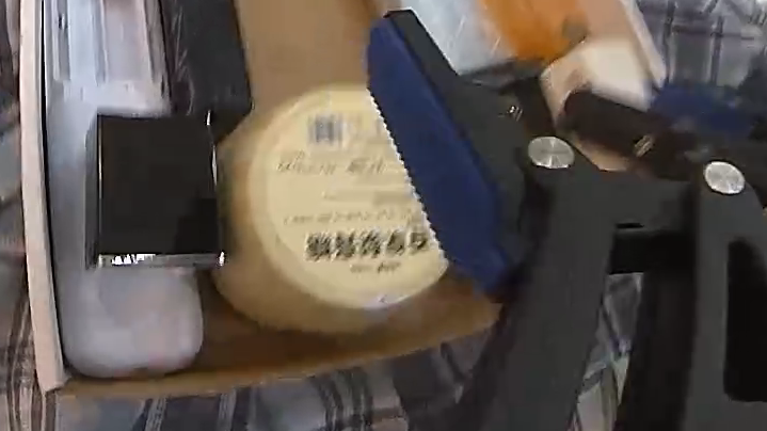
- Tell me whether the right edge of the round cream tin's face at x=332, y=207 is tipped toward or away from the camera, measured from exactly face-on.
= away
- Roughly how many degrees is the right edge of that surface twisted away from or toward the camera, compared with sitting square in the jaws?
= 11° away
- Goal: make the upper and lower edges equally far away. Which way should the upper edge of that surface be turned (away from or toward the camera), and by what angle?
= turn it 15° toward the camera
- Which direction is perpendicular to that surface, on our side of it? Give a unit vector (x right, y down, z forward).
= (0.47, -0.23, -0.85)
